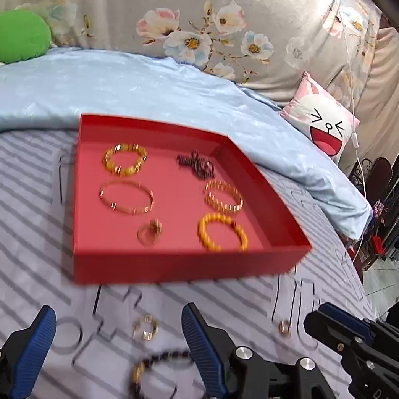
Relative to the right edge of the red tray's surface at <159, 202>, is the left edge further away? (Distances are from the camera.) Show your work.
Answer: Normal (right, down, forward): (0.38, -0.73, -0.56)
Result: no
